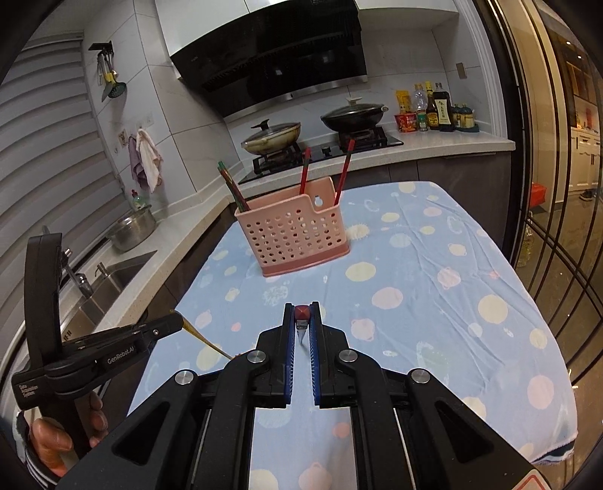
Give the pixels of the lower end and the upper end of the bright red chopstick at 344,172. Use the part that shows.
335,205 and 353,138
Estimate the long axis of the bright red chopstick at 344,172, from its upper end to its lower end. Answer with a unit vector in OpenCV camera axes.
[-0.22, 0.90, 0.39]
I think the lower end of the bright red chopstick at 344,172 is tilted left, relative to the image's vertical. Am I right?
Yes
